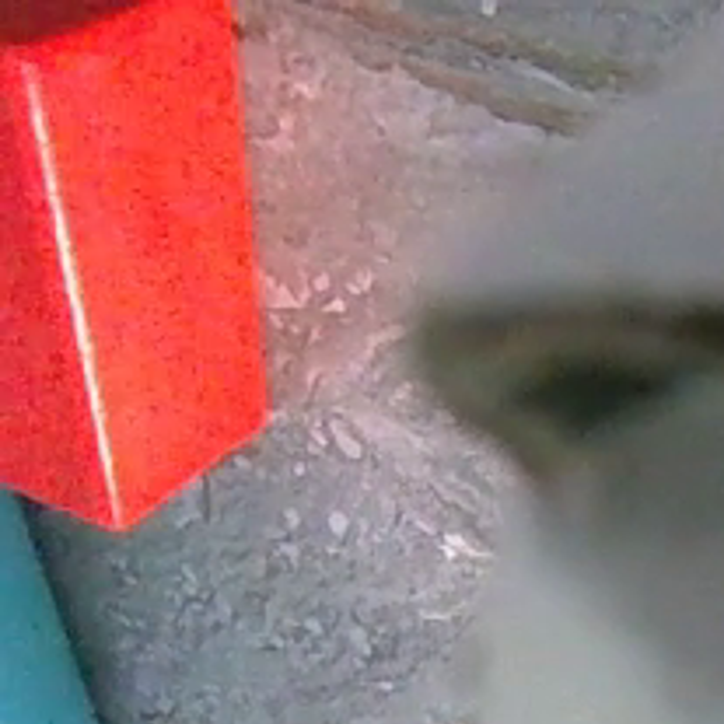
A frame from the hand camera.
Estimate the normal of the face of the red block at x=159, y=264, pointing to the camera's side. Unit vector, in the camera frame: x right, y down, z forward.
x=0.84, y=0.35, z=-0.42

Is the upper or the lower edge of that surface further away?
the lower edge

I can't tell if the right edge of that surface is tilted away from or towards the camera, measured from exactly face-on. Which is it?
away from the camera

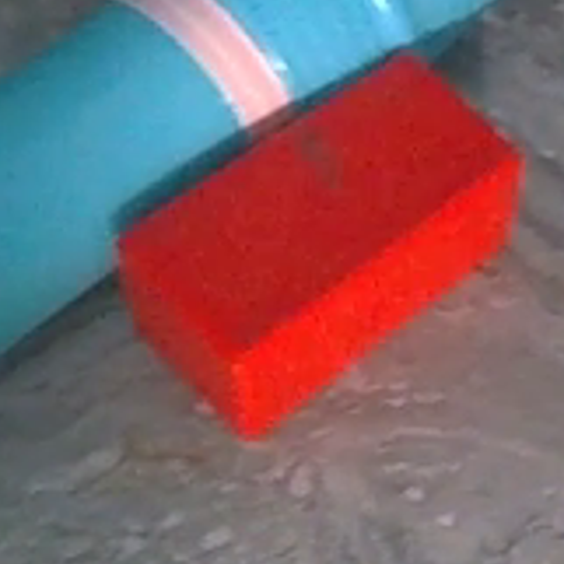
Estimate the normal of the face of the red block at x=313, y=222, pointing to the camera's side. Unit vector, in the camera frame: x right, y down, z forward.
x=-0.04, y=-0.49, z=-0.87

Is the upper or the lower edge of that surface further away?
the upper edge

